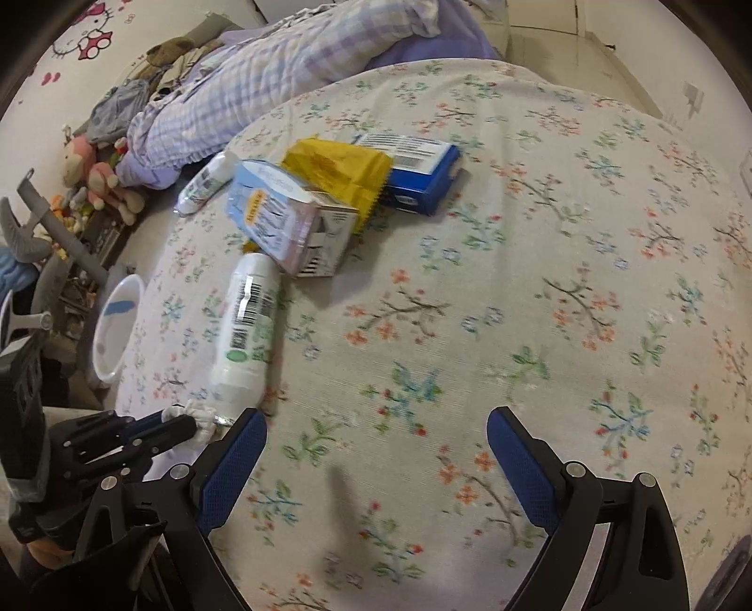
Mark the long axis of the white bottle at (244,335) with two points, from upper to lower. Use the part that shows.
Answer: (261,253) and (234,418)
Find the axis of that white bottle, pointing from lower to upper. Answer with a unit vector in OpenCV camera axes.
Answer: x=0.05, y=-0.93, z=0.37
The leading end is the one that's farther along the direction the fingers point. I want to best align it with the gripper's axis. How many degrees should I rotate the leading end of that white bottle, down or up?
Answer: Turn it 59 deg down
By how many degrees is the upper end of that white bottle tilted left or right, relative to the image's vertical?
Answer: 9 deg right
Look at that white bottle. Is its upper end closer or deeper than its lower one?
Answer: Deeper
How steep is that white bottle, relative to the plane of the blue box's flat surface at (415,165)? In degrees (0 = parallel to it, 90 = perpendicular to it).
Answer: 1 deg
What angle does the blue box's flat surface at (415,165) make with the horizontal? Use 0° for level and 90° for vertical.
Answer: 1 deg
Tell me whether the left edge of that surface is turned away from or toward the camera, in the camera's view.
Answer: Away from the camera
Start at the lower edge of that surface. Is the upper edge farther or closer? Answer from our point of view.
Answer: Farther
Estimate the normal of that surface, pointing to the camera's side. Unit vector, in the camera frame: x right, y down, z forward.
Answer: x=-0.28, y=-0.37, z=-0.88
